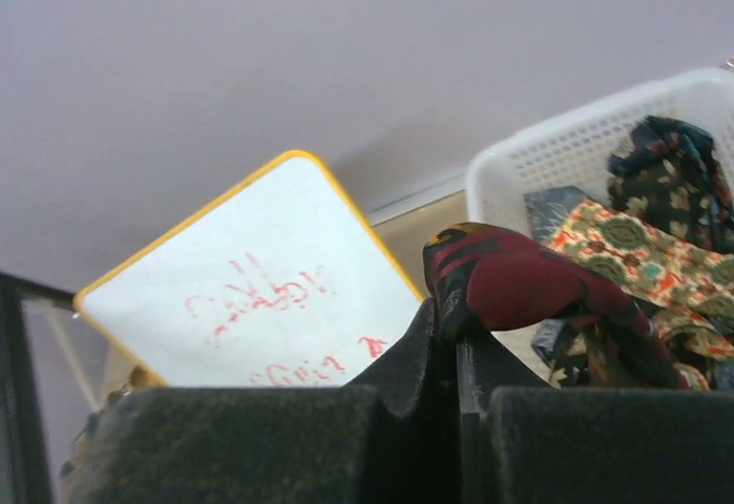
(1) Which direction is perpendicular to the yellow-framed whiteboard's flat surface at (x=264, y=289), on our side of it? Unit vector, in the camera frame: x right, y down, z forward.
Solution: [-0.21, 0.48, -0.85]
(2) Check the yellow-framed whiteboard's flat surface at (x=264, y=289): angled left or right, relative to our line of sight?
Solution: left
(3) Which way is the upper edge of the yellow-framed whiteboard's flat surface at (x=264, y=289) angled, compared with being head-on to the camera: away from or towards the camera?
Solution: towards
